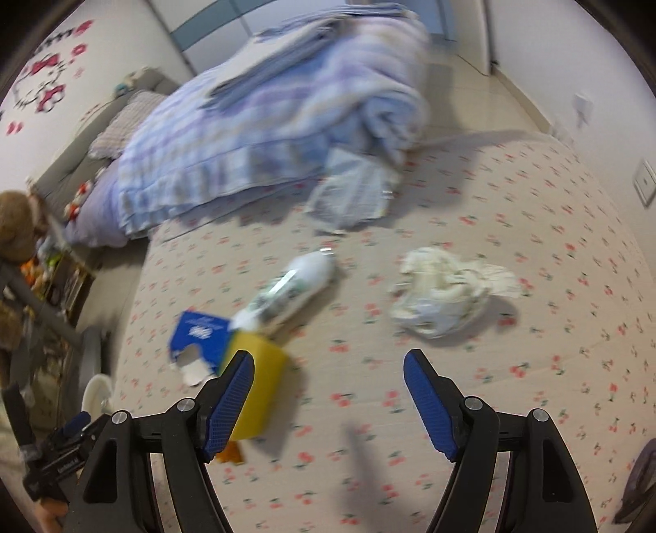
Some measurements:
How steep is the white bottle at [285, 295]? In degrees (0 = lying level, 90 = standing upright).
3 degrees
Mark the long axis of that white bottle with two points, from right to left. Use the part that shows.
[332, 251] and [238, 340]
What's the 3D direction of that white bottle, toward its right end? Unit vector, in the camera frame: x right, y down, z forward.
(0.72, -0.66, 0.22)
